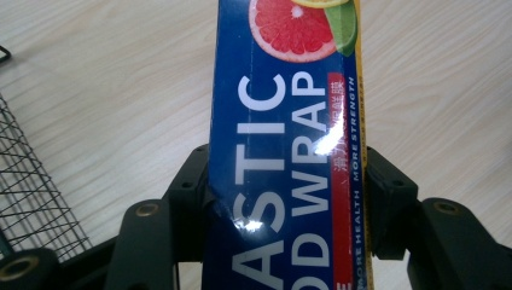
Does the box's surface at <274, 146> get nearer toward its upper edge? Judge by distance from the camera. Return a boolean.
False
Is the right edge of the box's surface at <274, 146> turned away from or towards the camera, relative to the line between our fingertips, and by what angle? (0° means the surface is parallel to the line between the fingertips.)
Towards by 4 degrees
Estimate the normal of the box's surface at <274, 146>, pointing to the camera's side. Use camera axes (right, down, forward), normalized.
x=-0.07, y=-0.20, z=-0.98
